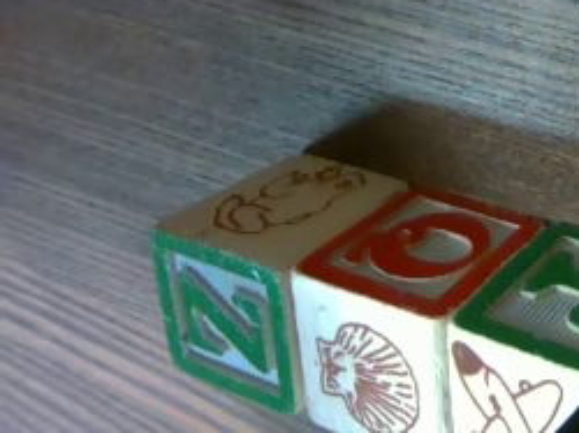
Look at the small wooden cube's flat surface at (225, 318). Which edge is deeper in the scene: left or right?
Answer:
Left.
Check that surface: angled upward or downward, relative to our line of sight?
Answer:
Down.
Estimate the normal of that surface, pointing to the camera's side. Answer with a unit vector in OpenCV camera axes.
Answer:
(-0.72, 0.42, -0.55)
